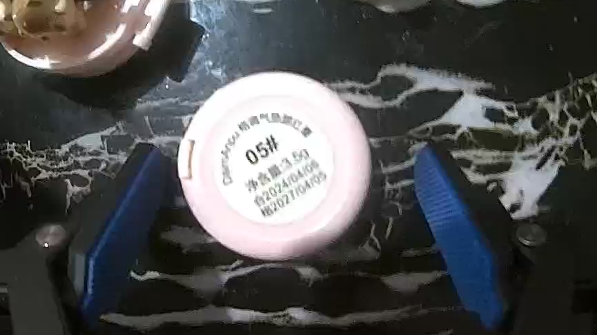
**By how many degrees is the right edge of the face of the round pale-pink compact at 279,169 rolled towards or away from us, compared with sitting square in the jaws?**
1° towards us.

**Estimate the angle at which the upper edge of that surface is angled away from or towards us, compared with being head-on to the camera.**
2° towards us.

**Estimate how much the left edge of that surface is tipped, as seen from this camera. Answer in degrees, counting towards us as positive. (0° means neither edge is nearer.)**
-2

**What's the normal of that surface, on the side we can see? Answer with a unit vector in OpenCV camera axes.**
(0.01, 0.04, -1.00)

